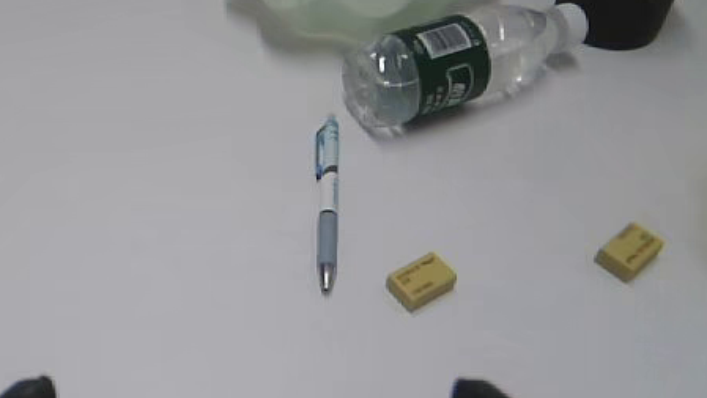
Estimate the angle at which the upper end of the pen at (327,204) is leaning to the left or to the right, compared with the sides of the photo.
1° to the left

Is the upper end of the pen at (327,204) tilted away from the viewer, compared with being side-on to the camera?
yes

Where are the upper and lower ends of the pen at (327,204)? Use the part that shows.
(326,115) and (328,293)

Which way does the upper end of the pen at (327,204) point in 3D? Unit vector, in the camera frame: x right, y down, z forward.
(-0.03, -0.70, 0.71)

